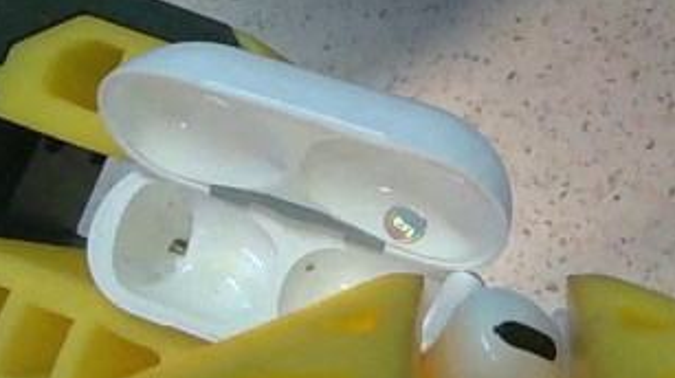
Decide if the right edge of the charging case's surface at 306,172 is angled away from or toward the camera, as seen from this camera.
Toward

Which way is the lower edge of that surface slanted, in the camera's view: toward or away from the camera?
Away

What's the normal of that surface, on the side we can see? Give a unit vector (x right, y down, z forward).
x=-0.38, y=0.66, z=-0.65

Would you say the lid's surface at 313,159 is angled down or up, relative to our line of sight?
Down

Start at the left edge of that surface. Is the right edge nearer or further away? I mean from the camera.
Nearer

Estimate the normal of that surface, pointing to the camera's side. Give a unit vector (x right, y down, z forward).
x=-0.37, y=0.68, z=-0.63

